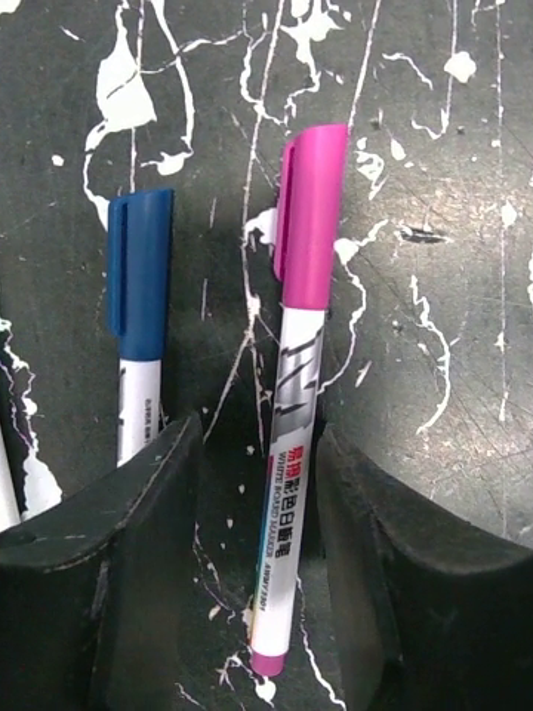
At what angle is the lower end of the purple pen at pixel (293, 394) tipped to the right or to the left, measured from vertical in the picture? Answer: 4 degrees left.
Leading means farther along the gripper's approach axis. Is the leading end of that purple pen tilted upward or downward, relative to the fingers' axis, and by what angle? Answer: 50 degrees up.
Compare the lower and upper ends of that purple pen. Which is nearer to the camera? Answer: Upper.
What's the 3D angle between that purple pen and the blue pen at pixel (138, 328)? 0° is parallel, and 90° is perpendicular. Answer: 3 degrees.
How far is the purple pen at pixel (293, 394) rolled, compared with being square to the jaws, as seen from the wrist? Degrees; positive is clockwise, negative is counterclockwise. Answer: 5
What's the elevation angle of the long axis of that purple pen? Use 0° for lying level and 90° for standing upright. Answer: 0 degrees.
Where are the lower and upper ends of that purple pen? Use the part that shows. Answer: (271, 677) and (314, 123)
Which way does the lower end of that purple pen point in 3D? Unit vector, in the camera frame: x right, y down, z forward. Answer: x=-0.07, y=0.98, z=0.17
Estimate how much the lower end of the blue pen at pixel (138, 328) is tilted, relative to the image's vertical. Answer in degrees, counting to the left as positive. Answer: 0
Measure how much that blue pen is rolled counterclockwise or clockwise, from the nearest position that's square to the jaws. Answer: 3 degrees CW.
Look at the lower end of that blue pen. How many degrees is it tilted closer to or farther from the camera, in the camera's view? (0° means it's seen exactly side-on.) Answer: 11 degrees farther.
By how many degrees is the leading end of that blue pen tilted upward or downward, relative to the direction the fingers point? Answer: 54 degrees up.
